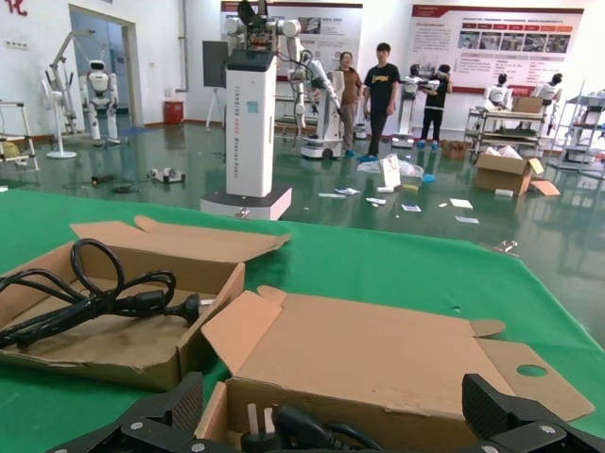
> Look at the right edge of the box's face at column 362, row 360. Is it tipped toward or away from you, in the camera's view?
Away
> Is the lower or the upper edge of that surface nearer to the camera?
Lower
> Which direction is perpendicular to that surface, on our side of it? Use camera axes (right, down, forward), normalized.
(0.11, -0.98, -0.16)
